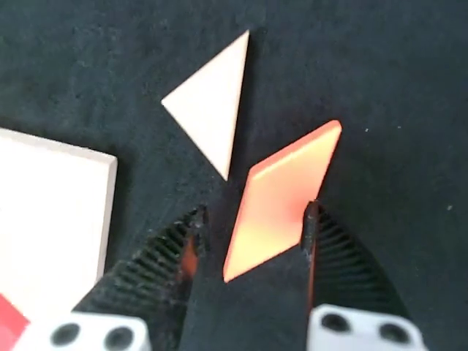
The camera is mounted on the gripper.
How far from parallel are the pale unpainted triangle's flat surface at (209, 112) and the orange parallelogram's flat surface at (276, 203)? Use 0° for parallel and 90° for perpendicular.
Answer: 6°
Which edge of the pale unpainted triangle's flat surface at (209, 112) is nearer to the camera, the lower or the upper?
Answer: upper
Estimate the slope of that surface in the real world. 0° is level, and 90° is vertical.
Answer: 4°
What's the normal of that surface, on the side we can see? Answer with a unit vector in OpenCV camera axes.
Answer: (-0.05, 0.37, -0.93)
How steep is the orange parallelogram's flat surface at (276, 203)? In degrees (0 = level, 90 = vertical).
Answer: 3°
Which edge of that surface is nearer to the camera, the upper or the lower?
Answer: upper
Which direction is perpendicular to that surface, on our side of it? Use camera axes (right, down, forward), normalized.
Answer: (0.05, 0.42, -0.91)
